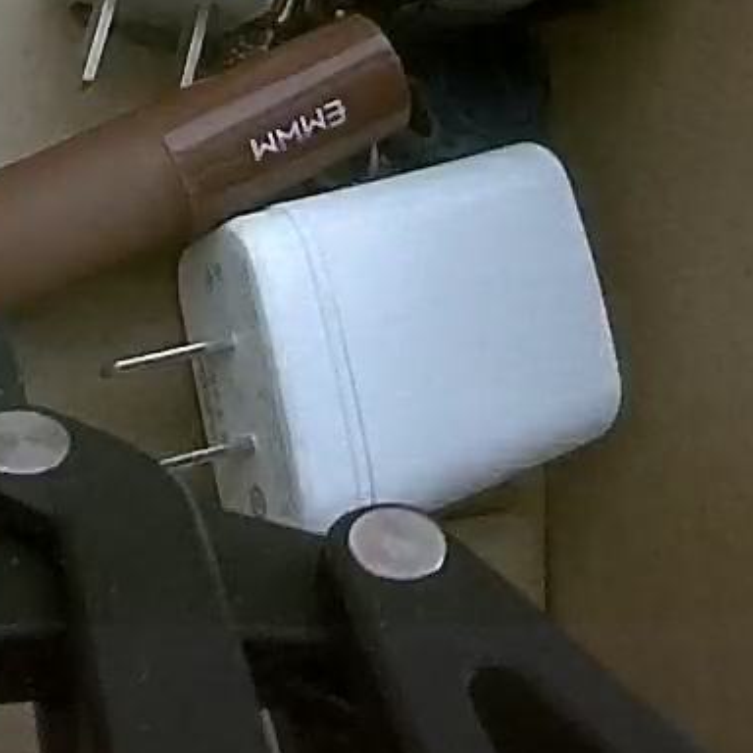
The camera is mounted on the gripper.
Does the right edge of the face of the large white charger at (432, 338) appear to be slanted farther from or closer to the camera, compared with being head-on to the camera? Farther.
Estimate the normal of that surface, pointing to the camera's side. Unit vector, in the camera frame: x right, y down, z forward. (0.47, -0.05, -0.88)
